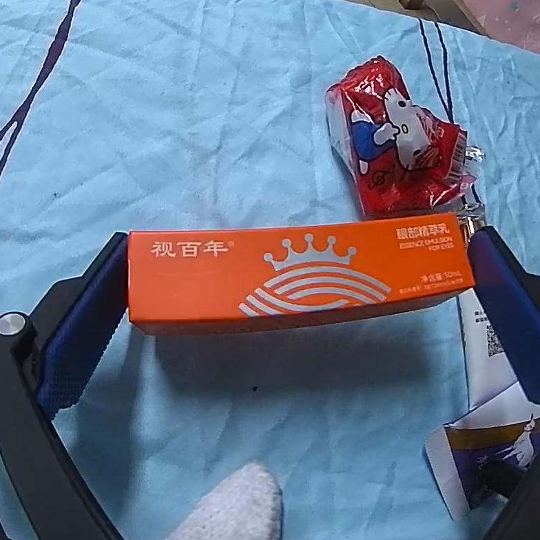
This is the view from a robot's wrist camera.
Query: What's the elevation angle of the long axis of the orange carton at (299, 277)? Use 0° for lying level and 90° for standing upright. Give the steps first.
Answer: Ends: right (470, 257); left (127, 280)
Axis, left to right (right, down, forward): (0.99, -0.06, 0.10)
Up: (0.28, -0.31, -0.91)
Result: 11 deg.
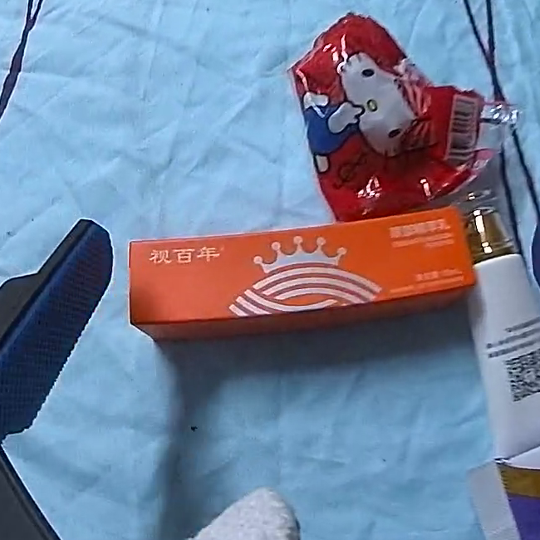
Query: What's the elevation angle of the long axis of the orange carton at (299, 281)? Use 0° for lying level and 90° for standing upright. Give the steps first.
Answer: Ends: left (127, 298); right (469, 248)
Axis, right to left (right, down, forward): (-0.99, 0.14, 0.01)
Up: (-0.05, -0.30, -0.95)
Result: 1 deg.
